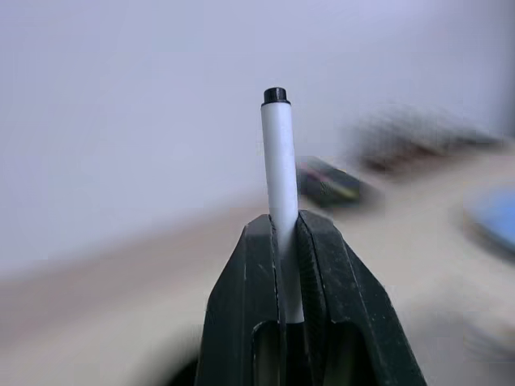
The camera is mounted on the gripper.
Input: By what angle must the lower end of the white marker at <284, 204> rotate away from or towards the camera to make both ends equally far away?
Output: Turn it away from the camera by 6°
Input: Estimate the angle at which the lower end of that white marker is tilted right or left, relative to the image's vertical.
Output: Right by 5°
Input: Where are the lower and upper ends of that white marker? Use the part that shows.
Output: <294, 322> and <273, 88>
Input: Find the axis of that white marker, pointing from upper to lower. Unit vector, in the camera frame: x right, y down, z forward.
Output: [0.08, 0.99, -0.13]
